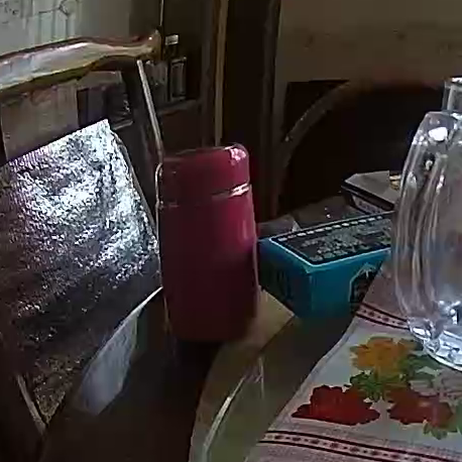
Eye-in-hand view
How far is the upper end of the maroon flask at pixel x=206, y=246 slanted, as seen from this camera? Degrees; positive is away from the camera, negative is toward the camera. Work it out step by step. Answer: Ends: upper x=207, y=146; lower x=212, y=346
Axis, lower to upper (right, down, forward): (-0.07, -0.99, -0.14)
Result: -9
